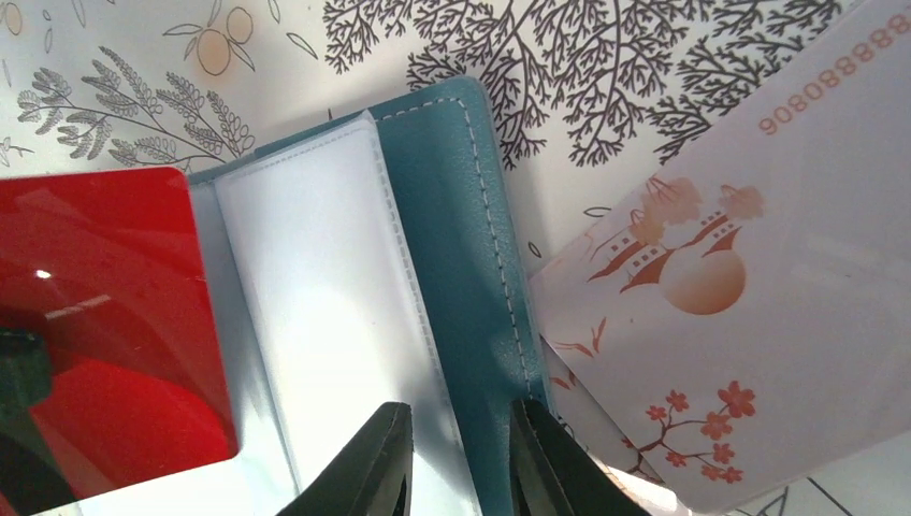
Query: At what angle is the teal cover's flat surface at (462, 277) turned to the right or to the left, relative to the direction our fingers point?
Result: Left by 19°.
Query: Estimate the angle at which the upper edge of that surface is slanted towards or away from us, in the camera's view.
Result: Towards by 14°.
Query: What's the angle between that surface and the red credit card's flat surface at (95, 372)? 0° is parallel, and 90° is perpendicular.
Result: 53°.
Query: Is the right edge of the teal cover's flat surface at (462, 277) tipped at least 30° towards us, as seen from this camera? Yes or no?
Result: No.
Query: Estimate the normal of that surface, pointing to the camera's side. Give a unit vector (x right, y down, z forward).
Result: [-0.35, 0.19, -0.92]
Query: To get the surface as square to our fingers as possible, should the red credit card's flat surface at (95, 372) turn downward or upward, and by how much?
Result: Turn it up by 4°.
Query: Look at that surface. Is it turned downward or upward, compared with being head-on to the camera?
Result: Down.
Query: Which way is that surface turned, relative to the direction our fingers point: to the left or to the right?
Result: Right.
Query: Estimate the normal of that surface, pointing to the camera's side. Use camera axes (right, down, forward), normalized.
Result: [0.50, 0.40, -0.77]
